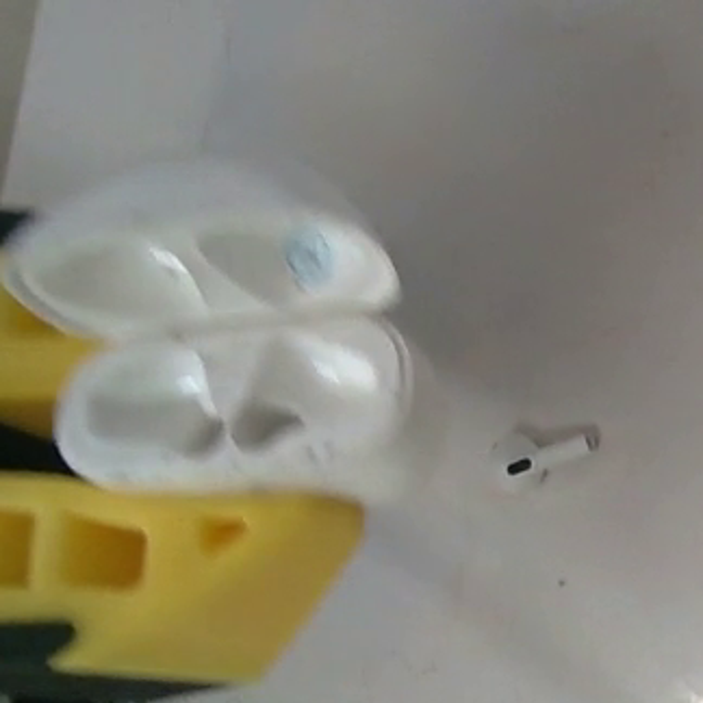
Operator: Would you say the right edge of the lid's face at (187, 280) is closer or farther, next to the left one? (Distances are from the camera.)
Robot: closer
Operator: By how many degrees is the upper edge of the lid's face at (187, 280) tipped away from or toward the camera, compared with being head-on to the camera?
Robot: toward by 50°
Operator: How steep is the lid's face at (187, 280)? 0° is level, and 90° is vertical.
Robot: 70°
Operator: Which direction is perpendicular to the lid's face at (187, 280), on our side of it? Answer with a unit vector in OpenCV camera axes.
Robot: (-0.14, 0.78, -0.61)
